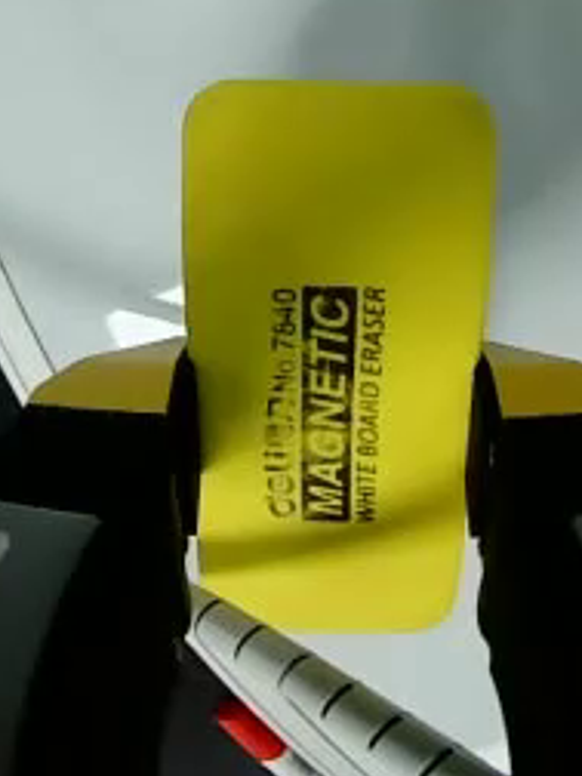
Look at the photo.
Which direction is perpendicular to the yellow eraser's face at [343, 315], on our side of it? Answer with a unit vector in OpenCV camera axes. (-0.05, 0.36, -0.93)
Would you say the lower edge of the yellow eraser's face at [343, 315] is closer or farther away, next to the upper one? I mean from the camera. farther away
